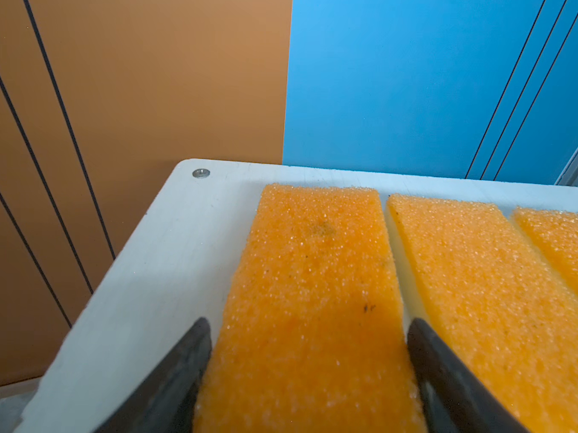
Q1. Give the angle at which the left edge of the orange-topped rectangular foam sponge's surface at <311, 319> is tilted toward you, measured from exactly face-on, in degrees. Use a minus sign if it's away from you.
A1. 5

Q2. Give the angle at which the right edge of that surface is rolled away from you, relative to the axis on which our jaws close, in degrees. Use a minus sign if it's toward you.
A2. 4

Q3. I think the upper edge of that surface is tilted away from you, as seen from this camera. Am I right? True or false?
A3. true

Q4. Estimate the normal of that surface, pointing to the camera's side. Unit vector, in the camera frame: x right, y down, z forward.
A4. [0.03, -0.80, -0.60]

